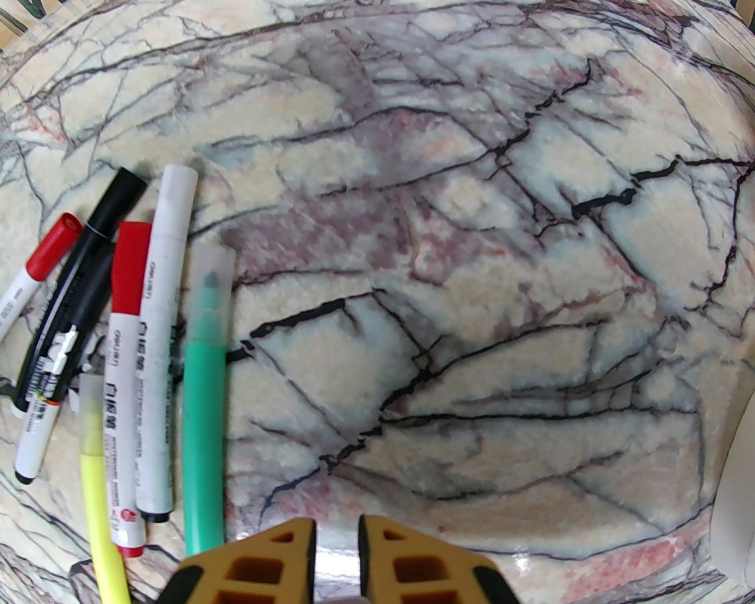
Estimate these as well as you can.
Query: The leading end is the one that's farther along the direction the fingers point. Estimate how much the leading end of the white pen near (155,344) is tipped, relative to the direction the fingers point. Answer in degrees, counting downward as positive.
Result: -54
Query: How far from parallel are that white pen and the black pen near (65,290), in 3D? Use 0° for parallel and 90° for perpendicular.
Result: 31°
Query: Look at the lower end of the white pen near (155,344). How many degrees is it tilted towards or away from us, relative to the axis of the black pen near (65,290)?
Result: towards us by 17°
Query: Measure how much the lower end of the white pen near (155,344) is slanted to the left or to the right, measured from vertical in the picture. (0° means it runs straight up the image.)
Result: to the left by 4°
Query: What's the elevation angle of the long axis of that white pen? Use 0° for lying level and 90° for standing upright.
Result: 0°
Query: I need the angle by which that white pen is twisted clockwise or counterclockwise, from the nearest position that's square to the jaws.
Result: clockwise by 4°
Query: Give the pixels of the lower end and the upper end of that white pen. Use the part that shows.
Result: (157,522) and (181,165)
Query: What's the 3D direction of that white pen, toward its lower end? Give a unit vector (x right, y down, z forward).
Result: (-0.03, 0.99, -0.16)
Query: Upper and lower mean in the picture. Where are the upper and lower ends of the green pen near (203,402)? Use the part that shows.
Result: (215,244) and (208,556)
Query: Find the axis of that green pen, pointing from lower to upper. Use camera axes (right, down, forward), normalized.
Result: (0.02, -0.99, 0.17)
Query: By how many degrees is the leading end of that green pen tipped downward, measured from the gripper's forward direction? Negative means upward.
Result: -54
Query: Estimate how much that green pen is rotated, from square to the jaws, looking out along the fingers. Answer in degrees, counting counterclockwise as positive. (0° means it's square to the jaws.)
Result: -3
